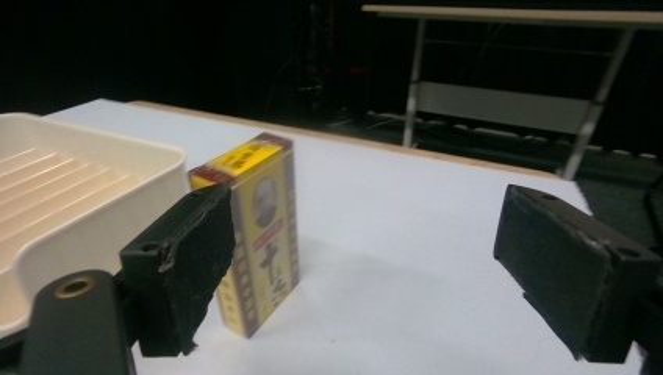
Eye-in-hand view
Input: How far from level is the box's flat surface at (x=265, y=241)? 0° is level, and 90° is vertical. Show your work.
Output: Normal (right, down, forward): (0.84, 0.31, -0.44)
Up: (0.01, -0.85, -0.52)
Result: 89°
